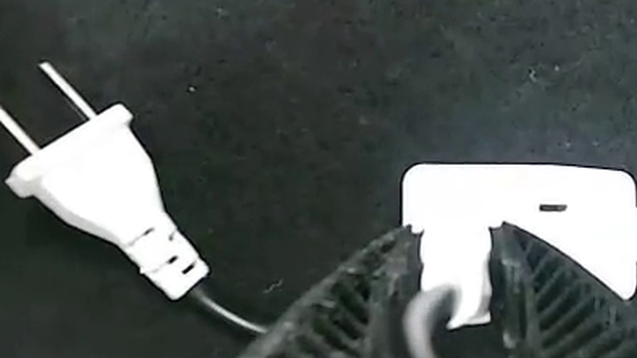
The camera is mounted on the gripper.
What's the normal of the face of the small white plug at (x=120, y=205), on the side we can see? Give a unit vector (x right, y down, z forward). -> [0.30, -0.08, -0.95]
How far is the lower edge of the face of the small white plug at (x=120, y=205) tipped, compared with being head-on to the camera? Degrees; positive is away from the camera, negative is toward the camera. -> -3
